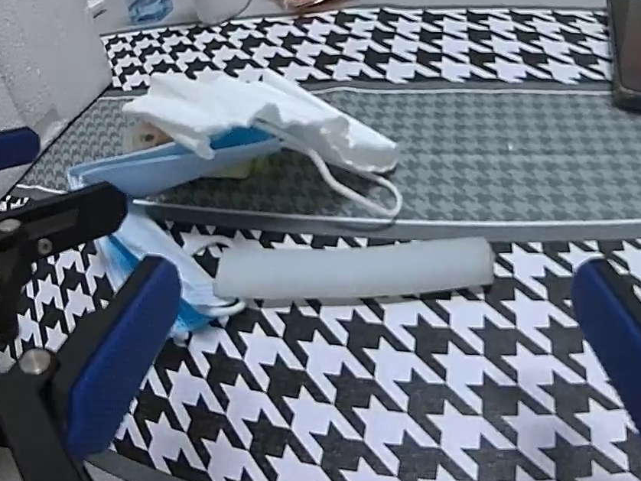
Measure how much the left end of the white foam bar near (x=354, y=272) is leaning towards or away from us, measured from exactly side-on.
7° away from us
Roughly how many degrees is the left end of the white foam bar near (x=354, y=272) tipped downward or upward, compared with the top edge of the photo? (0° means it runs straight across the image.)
3° downward
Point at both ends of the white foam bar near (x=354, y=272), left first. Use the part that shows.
(x=214, y=275) and (x=494, y=260)
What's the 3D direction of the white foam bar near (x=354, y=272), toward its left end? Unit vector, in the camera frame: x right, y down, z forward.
x=-0.98, y=0.06, z=0.17
